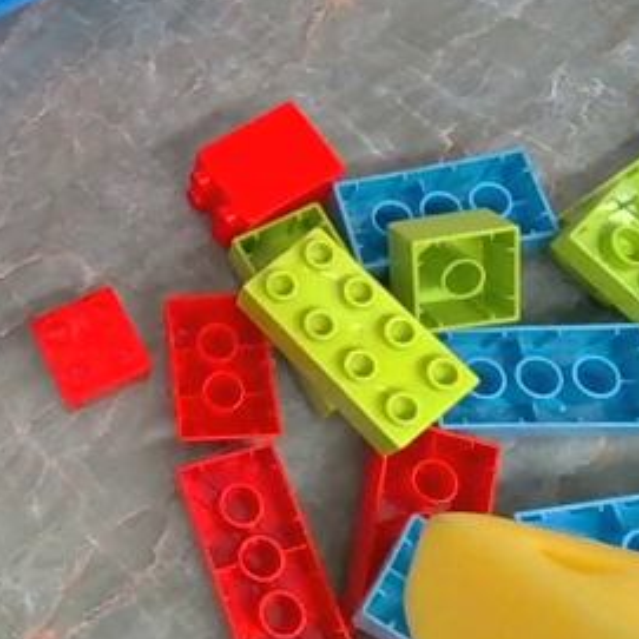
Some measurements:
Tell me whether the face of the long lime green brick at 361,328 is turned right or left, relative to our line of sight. Right.
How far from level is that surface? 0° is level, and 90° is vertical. 1°.
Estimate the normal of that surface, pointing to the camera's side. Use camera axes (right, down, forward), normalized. [0.18, -0.27, -0.95]
